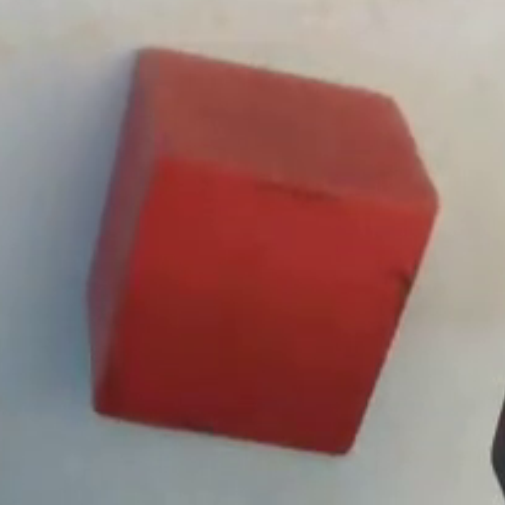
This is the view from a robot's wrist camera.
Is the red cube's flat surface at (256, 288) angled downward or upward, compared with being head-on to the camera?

Downward.

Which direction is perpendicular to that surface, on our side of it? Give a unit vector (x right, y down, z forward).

(0.05, 0.50, -0.86)

